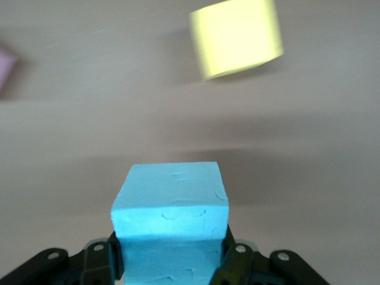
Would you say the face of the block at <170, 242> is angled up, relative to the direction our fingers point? No.
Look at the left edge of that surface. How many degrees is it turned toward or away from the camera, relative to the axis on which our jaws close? 0 degrees.
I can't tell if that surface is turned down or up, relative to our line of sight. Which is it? Down.
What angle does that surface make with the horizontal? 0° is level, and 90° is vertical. 10 degrees.
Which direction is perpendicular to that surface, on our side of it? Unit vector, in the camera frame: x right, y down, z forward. [0.00, 0.36, -0.93]
